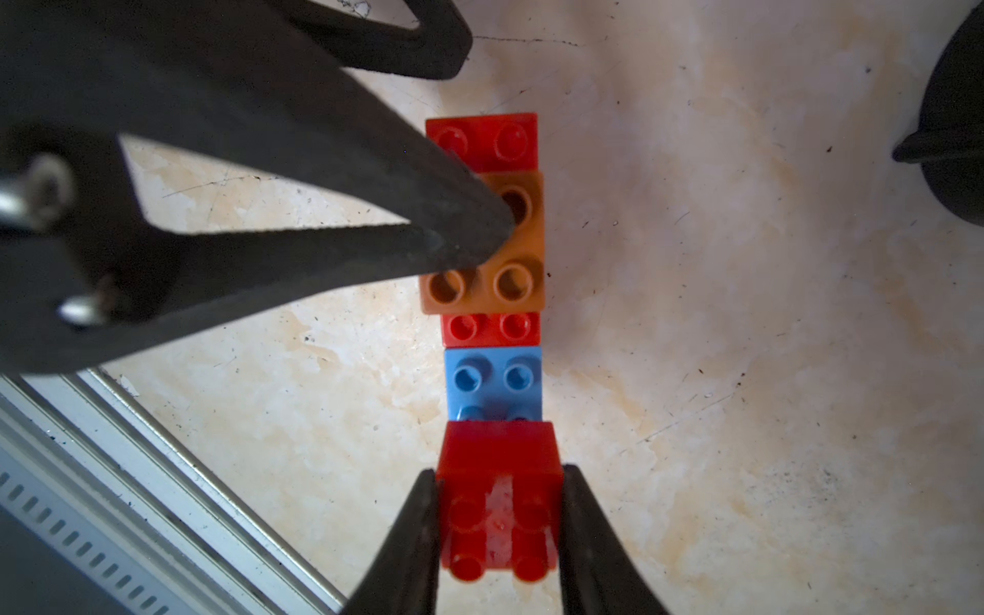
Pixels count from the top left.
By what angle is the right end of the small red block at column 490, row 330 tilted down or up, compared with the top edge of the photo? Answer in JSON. {"direction": "up", "degrees": 2}
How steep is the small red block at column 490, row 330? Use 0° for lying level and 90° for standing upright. 0°
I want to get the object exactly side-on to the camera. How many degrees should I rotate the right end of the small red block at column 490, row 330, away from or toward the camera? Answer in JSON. {"turn": "away", "degrees": 4}
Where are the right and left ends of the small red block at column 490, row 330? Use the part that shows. column 540, row 328 and column 441, row 332
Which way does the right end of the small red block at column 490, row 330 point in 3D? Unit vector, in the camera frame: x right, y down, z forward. (1.00, -0.04, -0.07)
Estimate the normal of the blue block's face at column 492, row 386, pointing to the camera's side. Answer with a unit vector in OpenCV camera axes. (-0.06, 0.19, -0.98)
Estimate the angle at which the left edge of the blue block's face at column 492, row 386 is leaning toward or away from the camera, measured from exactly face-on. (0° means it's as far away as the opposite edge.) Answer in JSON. {"direction": "away", "degrees": 4}
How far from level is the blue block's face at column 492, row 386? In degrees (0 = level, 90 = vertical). 4°
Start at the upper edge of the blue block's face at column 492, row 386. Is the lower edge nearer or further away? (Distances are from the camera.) further away
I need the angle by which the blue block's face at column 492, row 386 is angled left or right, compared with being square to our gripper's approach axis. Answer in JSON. {"direction": "left", "degrees": 3}
